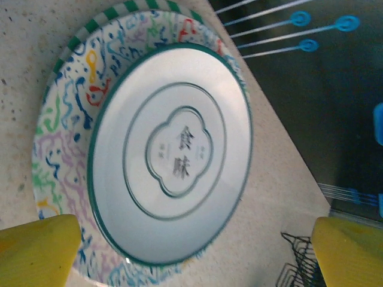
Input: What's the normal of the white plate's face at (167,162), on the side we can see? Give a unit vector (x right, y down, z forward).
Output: x=0.71, y=0.16, z=-0.68
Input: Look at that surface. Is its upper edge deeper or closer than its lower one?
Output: Closer.
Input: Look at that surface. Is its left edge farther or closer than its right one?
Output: Closer.
